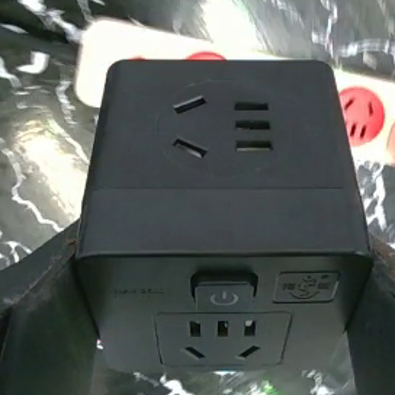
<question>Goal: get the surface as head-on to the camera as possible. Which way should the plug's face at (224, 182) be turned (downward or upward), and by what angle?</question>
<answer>turn it downward by 37 degrees</answer>
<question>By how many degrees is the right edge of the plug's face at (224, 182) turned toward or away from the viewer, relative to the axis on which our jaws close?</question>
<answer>away from the viewer by 1 degree</answer>
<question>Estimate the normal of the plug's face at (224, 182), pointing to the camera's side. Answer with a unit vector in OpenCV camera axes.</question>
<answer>[-0.02, -0.58, -0.81]</answer>
